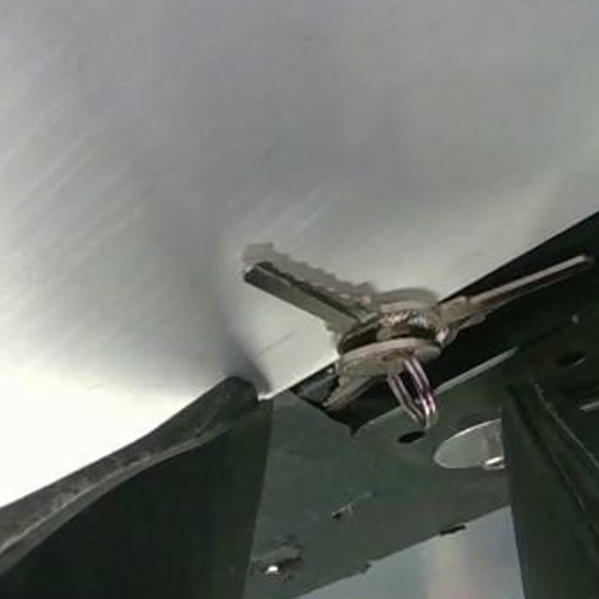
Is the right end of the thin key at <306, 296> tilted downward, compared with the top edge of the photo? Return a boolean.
true
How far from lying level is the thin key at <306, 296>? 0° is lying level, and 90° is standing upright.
2 deg
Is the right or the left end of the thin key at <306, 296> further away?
right
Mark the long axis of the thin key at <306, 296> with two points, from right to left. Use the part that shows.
<366, 324> and <245, 267>
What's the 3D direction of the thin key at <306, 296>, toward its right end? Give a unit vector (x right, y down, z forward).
[0.68, 0.32, 0.66]
